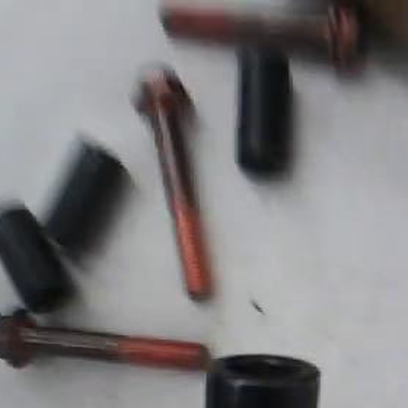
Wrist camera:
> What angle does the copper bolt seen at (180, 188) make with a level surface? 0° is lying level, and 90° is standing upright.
4 degrees.
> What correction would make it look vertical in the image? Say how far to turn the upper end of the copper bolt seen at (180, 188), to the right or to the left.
Turn it 12 degrees right.
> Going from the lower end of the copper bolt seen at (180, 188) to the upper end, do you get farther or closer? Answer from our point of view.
Farther.
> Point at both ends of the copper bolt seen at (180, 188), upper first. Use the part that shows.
(155, 68) and (203, 299)
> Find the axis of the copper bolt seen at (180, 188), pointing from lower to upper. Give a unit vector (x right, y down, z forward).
x=-0.19, y=-0.90, z=0.40
